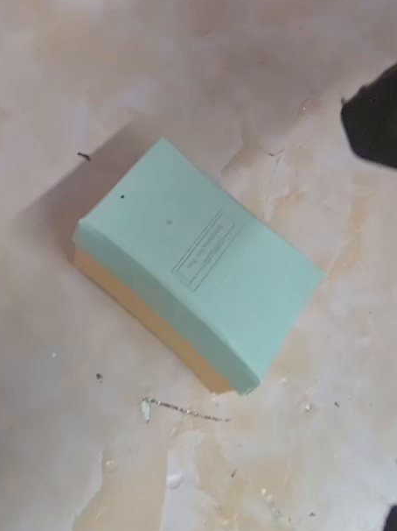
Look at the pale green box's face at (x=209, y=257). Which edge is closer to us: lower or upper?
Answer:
lower
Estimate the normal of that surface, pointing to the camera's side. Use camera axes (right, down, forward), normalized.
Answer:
(0.34, -0.38, -0.86)
